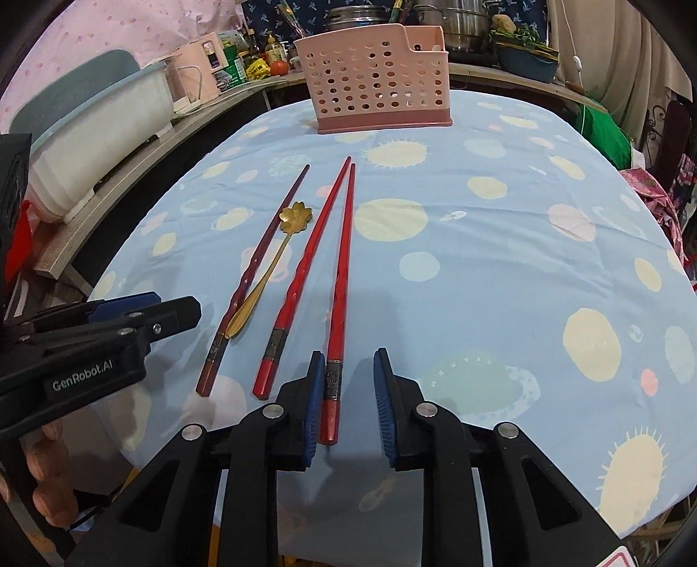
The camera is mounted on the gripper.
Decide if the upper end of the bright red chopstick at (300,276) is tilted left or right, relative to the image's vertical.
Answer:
right
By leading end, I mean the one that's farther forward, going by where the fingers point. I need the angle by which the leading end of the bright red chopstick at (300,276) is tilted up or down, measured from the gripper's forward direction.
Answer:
up by 40°
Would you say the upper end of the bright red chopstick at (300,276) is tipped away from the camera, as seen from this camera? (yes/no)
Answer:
yes
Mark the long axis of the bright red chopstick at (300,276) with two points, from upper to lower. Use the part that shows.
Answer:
(349,156) and (258,399)
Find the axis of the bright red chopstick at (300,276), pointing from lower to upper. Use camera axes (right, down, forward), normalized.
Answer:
x=0.19, y=-0.78, z=0.59
